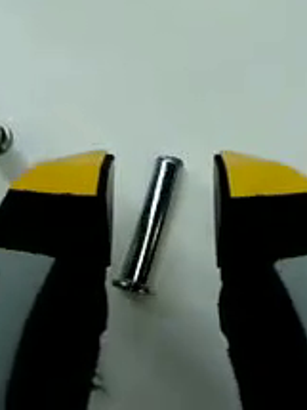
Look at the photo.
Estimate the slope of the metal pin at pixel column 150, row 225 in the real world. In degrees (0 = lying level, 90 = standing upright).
5°
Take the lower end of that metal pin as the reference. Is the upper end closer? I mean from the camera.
no
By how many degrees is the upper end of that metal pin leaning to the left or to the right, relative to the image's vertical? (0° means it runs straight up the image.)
17° right
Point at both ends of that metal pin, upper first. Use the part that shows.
column 171, row 156 and column 129, row 292
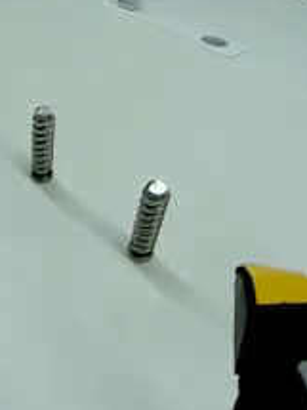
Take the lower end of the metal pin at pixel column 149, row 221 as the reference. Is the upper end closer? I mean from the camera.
yes
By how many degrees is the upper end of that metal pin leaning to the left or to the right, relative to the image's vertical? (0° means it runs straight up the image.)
16° right
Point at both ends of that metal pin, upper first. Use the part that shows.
column 160, row 180 and column 137, row 261
